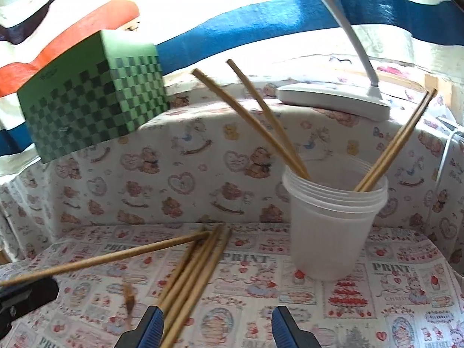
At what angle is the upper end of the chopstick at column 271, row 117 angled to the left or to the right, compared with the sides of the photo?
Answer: 34° left
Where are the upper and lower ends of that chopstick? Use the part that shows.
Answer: column 228, row 59 and column 308, row 179
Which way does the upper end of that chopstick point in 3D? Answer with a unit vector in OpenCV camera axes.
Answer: (-0.52, -0.85, 0.02)
